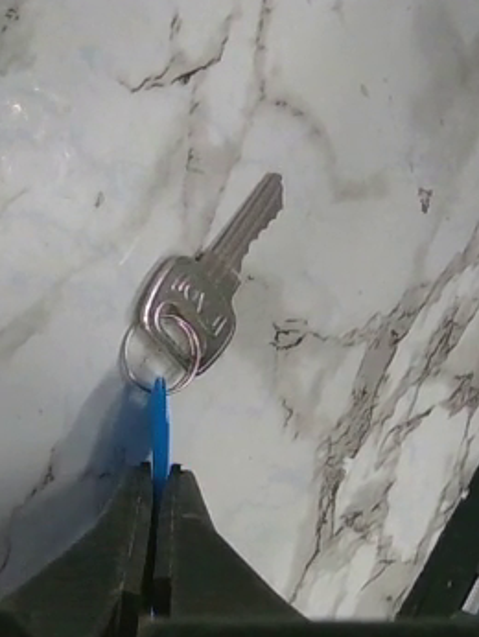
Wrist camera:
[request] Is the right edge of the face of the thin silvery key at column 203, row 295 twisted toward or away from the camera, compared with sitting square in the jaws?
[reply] away from the camera
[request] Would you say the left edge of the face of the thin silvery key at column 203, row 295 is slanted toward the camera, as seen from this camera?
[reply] yes
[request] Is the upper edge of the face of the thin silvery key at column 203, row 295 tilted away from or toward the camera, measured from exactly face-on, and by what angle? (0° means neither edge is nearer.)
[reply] toward the camera by 6 degrees
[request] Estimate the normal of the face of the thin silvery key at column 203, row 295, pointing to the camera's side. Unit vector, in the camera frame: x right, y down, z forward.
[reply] x=0.71, y=0.10, z=-0.70
